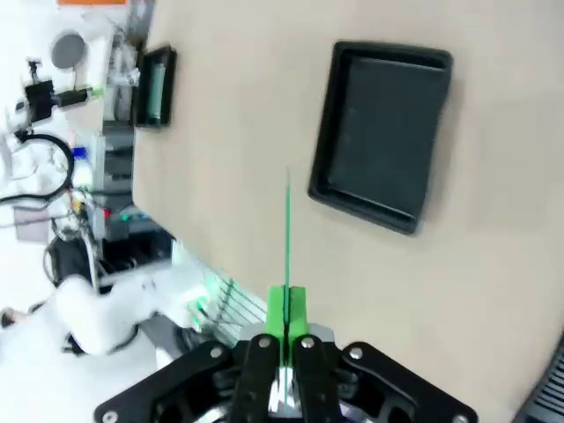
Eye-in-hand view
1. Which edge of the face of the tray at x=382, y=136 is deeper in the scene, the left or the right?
left
